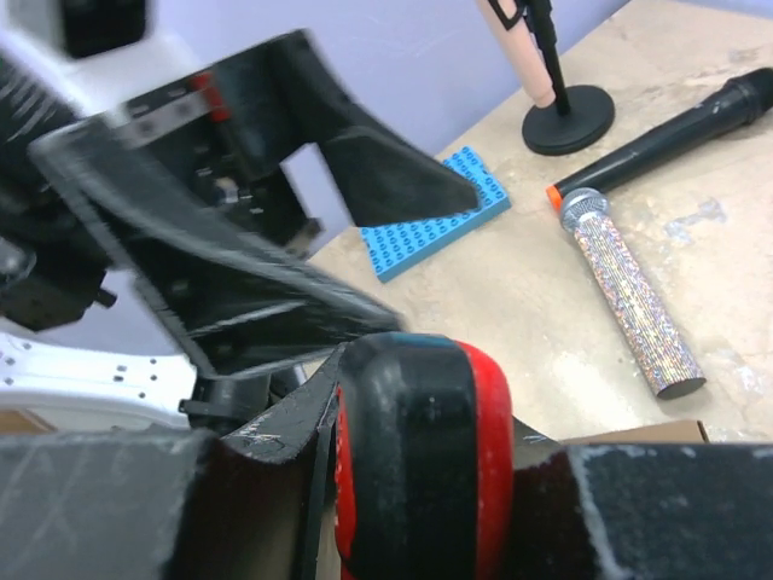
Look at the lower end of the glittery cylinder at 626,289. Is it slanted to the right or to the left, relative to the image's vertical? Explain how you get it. Ends: lower 685,394; upper 572,192
Result: To the right
